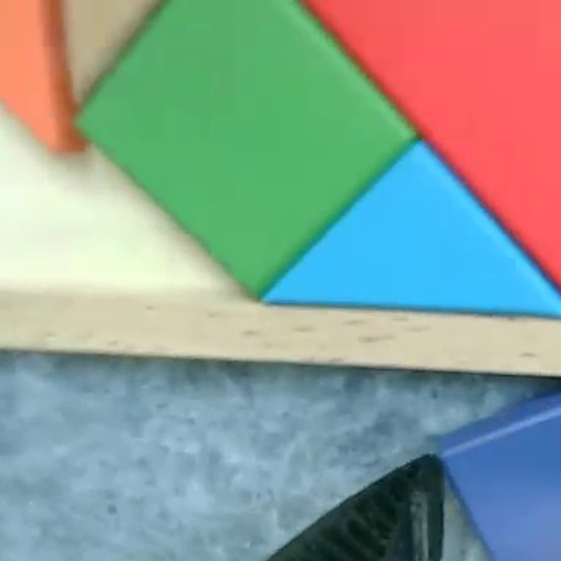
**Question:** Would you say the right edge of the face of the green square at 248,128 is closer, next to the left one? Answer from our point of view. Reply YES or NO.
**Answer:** YES

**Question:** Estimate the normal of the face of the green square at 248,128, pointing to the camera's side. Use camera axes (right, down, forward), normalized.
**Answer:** [-0.32, 0.25, -0.91]

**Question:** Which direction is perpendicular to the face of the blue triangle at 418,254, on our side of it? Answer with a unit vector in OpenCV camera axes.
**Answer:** [-0.33, 0.25, -0.91]

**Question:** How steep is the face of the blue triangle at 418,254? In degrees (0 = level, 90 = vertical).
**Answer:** 1°

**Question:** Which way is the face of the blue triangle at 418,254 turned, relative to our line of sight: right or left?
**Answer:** Left

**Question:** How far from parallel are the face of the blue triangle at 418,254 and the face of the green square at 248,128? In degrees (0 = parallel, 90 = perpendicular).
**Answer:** 1°

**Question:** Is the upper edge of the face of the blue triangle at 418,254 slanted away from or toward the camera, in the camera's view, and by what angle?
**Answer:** 12° toward the camera

